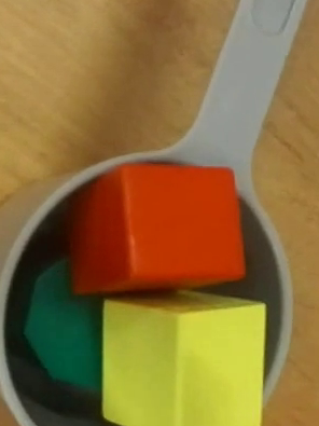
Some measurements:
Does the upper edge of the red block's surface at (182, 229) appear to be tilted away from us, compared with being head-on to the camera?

yes

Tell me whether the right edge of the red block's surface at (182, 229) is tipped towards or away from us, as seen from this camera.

away

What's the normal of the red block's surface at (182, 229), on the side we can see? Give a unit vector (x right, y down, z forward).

[0.49, -0.16, -0.86]

